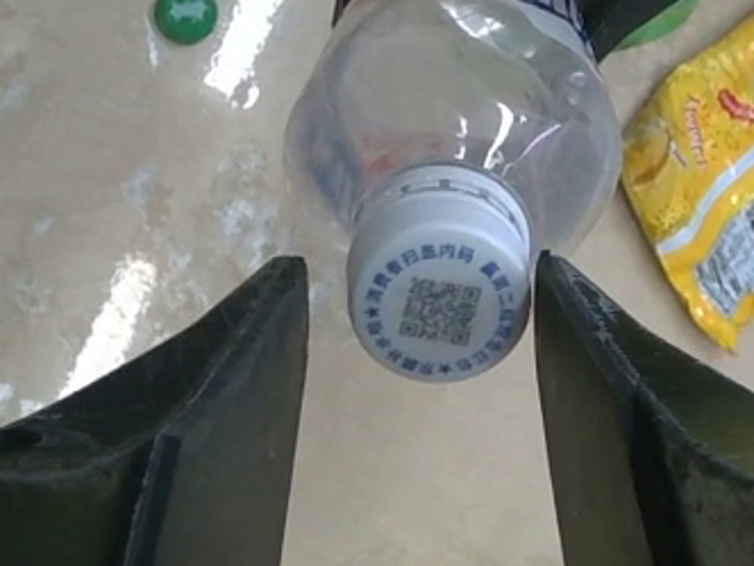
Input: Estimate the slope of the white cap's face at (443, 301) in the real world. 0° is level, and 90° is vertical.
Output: 39°
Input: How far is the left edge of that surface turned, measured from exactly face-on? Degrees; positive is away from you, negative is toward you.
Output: 1
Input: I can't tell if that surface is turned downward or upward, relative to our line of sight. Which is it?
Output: down
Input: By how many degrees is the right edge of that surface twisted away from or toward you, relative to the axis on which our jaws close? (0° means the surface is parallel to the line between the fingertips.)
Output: 1° toward
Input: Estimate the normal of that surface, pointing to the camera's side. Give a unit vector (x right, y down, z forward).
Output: x=-0.08, y=0.50, z=-0.87
